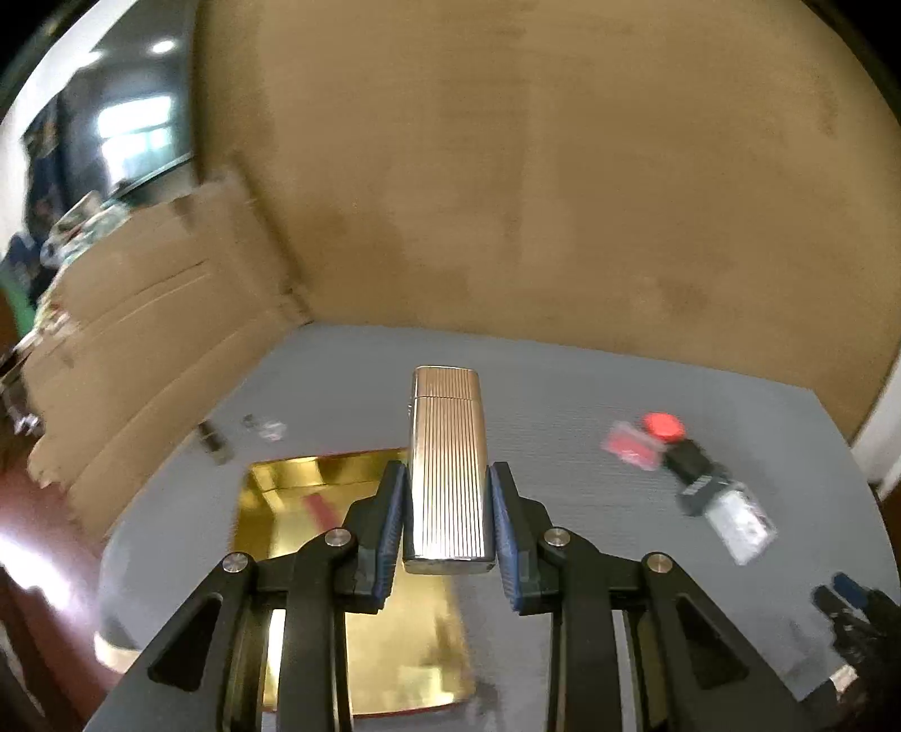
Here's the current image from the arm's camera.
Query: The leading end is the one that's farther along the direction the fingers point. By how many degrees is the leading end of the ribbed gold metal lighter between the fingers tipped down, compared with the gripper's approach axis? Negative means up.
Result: -38
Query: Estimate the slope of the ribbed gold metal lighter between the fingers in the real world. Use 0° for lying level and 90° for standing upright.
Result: 16°
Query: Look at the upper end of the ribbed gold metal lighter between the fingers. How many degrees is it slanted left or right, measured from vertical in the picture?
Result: Left by 2°
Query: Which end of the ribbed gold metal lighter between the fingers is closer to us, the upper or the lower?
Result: Lower
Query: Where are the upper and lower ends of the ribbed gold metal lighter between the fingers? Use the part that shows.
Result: (443,365) and (451,574)
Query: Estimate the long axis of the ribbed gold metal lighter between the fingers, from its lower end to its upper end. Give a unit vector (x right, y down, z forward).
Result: x=-0.04, y=-0.78, z=0.63
